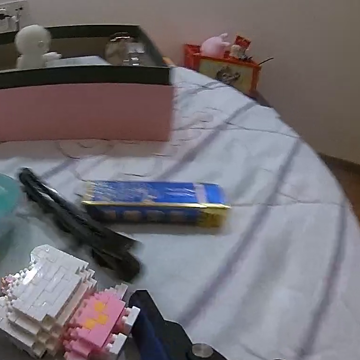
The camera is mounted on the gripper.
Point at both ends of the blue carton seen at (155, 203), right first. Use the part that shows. (229, 207) and (81, 200)
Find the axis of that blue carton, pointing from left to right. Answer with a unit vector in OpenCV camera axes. x=0.98, y=0.04, z=0.19
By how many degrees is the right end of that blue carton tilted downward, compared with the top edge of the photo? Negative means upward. 3
